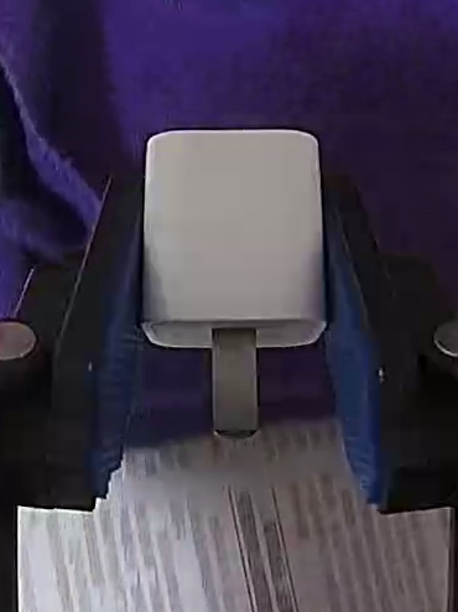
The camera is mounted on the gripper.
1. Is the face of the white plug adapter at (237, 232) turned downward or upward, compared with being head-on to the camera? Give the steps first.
Normal (right, down, forward): [0.04, -0.09, -1.00]
Result: upward
